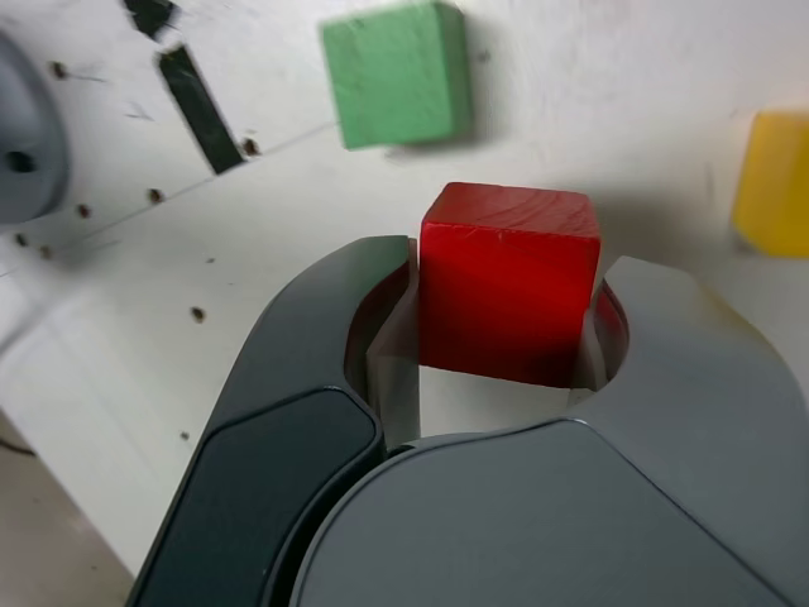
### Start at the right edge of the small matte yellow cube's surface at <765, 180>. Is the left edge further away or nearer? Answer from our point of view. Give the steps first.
Normal (right, down, forward): x=-0.97, y=-0.06, z=0.25
Result: further away

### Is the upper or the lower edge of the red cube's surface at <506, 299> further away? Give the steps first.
Normal (right, down, forward): x=-0.30, y=0.36, z=-0.88
Result: the lower edge

